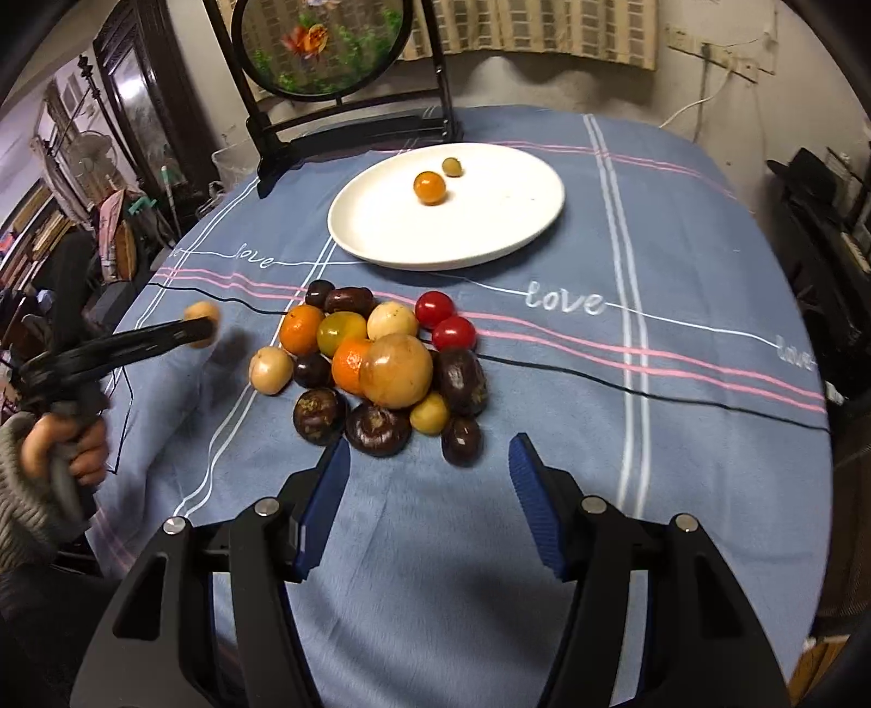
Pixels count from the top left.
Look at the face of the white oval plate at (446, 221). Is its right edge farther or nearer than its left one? Nearer
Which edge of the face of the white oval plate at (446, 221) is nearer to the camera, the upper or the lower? The lower edge
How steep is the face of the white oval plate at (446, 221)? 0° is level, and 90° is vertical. 2°
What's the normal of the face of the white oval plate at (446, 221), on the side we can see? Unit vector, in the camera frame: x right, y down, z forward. x=-0.16, y=-0.51, z=-0.84
